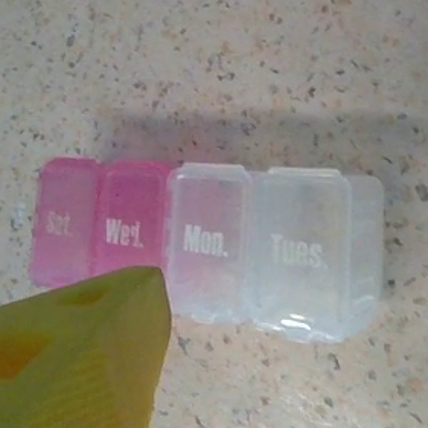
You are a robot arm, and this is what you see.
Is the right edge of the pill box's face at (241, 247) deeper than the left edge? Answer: no
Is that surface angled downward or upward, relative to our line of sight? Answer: down
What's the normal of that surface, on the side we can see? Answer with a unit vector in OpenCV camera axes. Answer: (-0.62, 0.12, -0.78)
